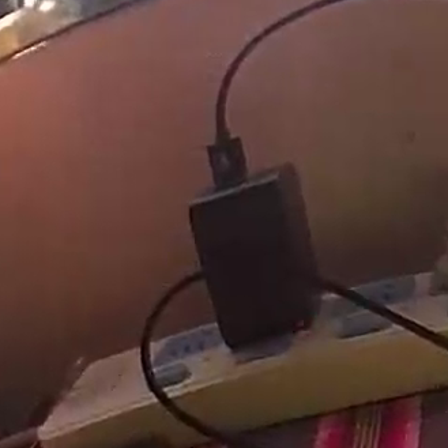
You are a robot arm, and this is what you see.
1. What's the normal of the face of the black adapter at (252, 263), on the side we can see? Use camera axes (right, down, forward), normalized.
(-0.07, 0.21, -0.97)
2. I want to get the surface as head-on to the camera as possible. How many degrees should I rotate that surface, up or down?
turn it up by 15°
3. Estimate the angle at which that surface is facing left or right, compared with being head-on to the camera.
left by 2°
